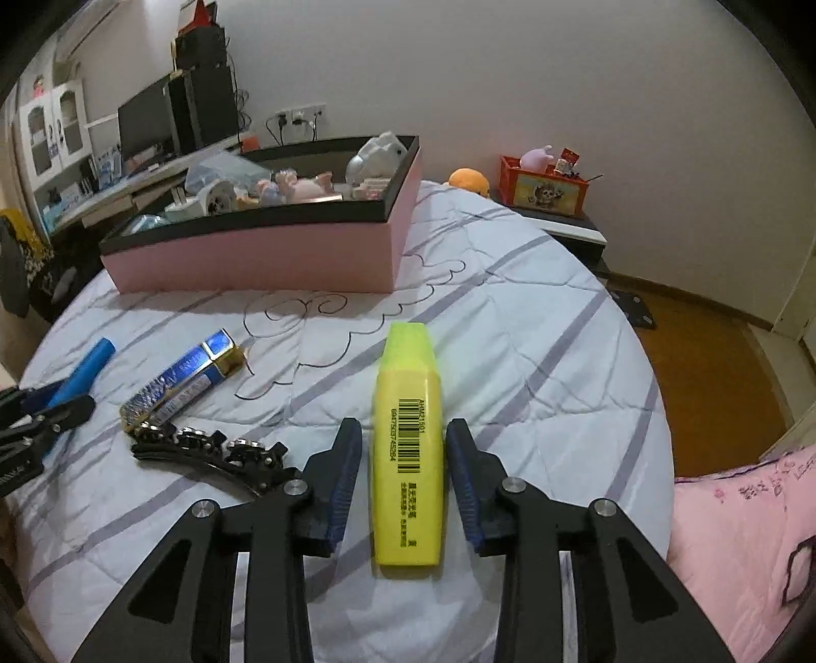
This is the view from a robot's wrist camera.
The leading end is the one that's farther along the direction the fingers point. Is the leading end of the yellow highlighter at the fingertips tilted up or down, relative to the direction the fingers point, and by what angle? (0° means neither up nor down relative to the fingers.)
42° up
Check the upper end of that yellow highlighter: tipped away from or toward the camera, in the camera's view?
away from the camera
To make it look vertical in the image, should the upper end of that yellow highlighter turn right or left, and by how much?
turn it 1° left
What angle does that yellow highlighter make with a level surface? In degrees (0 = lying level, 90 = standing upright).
9°
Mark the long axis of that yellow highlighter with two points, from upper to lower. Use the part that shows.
(409, 323) and (406, 565)
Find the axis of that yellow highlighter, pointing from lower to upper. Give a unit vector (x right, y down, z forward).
[0.01, -0.80, 0.60]
